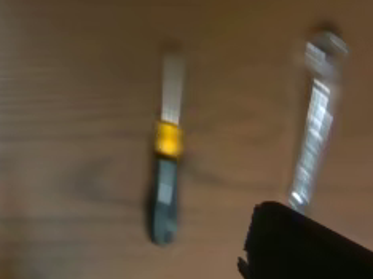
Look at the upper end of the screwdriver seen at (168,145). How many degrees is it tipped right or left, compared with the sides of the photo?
Right by 4°
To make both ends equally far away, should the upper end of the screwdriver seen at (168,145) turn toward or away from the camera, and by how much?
Turn it away from the camera by 21°
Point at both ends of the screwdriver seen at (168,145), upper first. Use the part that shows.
(174,50) and (161,245)
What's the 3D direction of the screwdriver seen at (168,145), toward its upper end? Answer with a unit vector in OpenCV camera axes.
[0.09, -0.94, -0.33]
